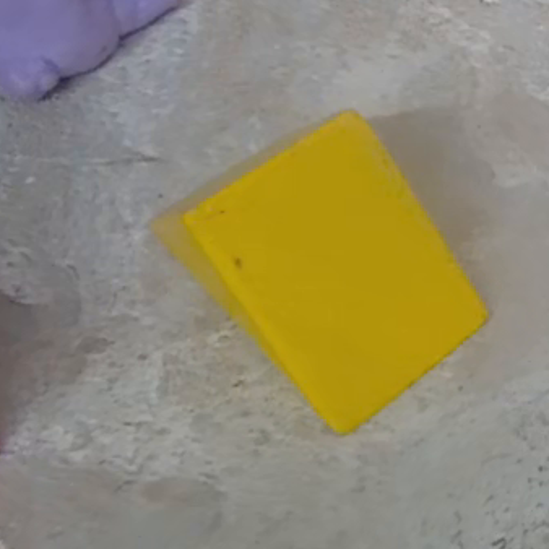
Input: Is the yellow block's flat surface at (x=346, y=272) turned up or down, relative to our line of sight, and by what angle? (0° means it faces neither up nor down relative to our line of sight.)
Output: down by 2°
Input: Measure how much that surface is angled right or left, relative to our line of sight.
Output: right by 8°
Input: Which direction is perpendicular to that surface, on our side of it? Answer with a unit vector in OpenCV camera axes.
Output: (0.09, 0.03, -0.99)
